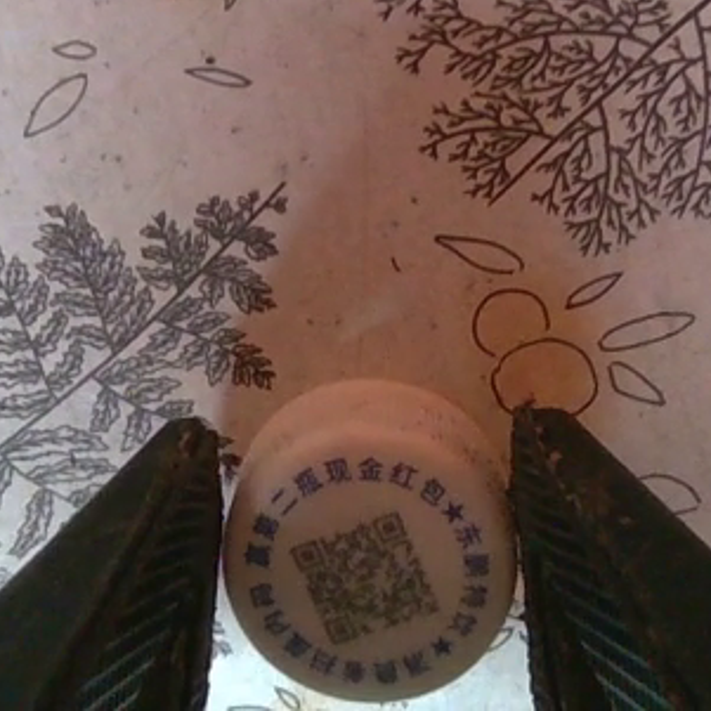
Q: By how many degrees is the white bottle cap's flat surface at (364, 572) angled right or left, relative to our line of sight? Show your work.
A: Normal (right, down, forward): x=-0.01, y=0.32, z=-0.95
Result: 0 deg
